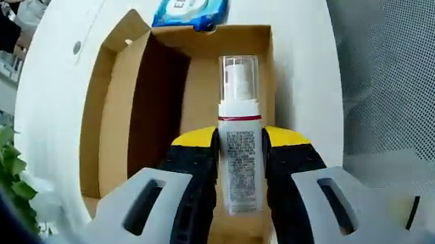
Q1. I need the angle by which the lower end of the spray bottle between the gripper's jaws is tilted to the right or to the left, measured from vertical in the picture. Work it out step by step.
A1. Ends: lower <241, 214>; upper <239, 56>
Result: 1° to the right

